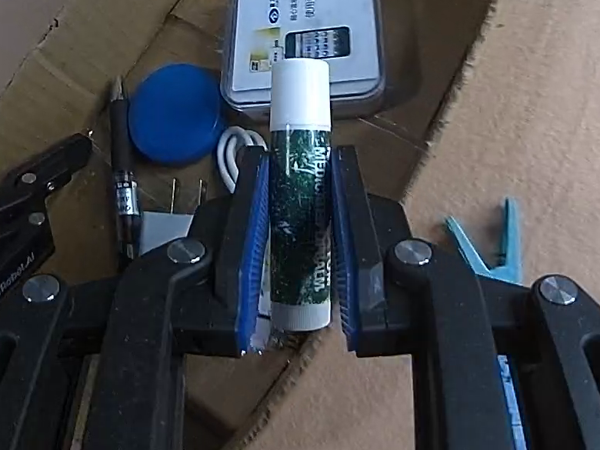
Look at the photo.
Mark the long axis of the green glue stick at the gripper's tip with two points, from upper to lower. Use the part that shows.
x=298, y=58 and x=301, y=331
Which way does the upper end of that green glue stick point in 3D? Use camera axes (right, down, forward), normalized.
(-0.01, -0.99, -0.15)
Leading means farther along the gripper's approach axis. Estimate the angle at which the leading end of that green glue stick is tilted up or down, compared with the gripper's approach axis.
61° up
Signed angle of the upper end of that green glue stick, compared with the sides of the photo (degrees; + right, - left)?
-1
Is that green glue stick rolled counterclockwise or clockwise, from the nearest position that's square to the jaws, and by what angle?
1° counterclockwise
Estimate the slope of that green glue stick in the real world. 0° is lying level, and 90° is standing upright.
15°
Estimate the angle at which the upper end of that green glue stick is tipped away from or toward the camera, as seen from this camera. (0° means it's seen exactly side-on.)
5° toward
